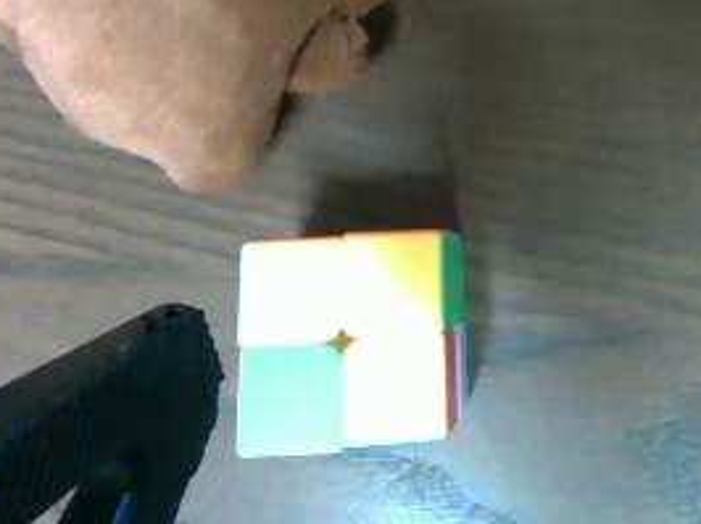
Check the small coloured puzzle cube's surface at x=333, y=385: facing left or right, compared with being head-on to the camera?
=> left
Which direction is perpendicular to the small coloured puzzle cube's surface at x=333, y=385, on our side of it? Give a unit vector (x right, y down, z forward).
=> (-0.23, -0.04, -0.97)
